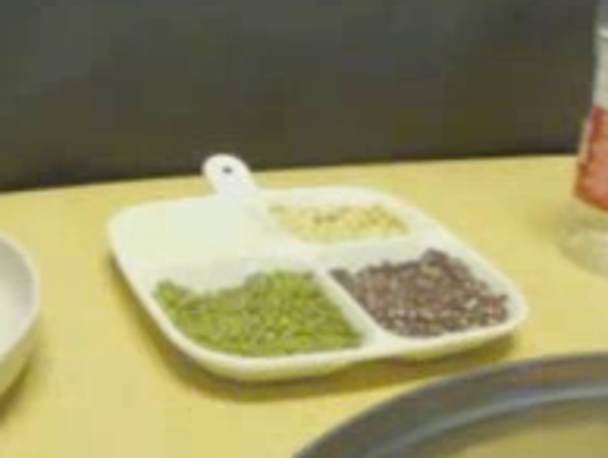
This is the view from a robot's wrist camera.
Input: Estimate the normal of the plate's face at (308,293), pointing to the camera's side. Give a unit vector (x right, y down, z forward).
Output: x=0.03, y=-0.91, z=-0.42
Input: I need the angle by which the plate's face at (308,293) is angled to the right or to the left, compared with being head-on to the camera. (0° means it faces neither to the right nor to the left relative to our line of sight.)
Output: Right by 5 degrees.
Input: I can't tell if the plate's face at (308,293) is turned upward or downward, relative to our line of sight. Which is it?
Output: Up.
